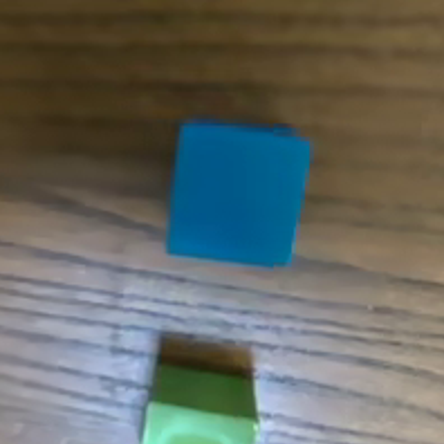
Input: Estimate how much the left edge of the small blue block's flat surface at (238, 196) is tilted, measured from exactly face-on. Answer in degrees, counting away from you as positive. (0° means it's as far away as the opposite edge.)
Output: -3
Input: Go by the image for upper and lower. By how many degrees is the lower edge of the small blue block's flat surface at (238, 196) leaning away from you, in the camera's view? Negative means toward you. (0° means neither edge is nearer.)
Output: 7
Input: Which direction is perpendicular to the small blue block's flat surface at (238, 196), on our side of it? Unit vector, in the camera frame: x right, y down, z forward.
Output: x=0.03, y=0.15, z=-0.99
